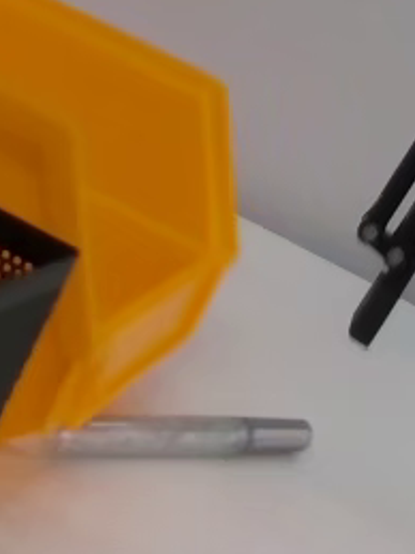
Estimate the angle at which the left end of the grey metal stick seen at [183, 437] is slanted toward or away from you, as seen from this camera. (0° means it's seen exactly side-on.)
36 degrees toward me.
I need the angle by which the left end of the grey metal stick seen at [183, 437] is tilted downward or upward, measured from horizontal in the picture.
1 degree downward.
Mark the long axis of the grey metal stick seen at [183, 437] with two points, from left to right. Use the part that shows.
[48, 440] and [310, 434]
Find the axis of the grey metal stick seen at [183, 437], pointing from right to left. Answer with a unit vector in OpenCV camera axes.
x=-0.80, y=-0.10, z=-0.59
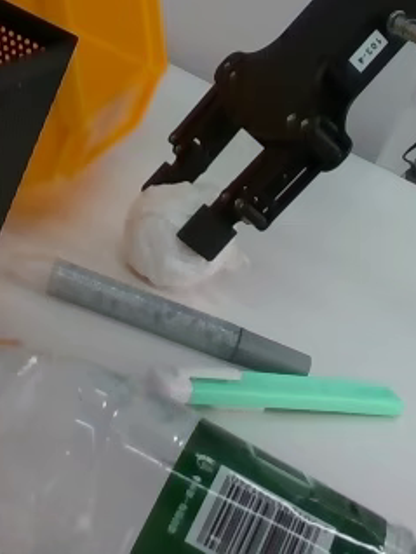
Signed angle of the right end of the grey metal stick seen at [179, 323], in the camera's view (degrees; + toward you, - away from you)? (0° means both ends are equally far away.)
-9
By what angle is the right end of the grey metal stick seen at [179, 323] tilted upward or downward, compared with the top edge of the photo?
20 degrees downward.
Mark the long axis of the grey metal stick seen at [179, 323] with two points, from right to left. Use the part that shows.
[309, 371] and [50, 275]
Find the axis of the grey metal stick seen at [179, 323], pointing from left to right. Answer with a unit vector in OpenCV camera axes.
x=0.92, y=0.35, z=0.17
